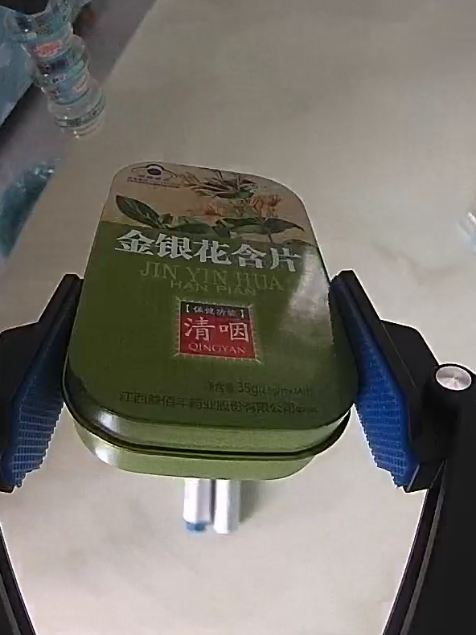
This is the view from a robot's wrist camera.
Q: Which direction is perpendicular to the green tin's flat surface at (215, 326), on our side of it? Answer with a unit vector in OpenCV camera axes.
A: x=0.19, y=-0.65, z=-0.73
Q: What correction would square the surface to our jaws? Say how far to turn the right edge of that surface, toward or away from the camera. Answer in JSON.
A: {"turn": "toward", "degrees": 8}
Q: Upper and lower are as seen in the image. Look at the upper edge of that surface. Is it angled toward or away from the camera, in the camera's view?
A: away
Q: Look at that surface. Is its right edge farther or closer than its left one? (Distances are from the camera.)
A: farther
